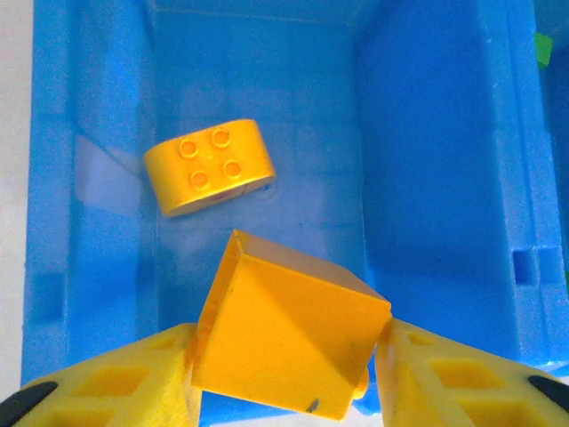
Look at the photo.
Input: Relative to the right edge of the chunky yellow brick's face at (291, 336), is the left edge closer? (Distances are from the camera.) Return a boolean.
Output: True
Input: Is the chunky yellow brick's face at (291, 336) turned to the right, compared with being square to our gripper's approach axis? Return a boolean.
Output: True
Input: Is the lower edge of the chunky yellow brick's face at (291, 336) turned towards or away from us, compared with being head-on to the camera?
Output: Away from us.
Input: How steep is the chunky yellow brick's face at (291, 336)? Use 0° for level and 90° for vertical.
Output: 13 deg.
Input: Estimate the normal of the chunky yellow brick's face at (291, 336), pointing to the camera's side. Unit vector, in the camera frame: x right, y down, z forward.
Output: [0.18, 0.13, -0.98]
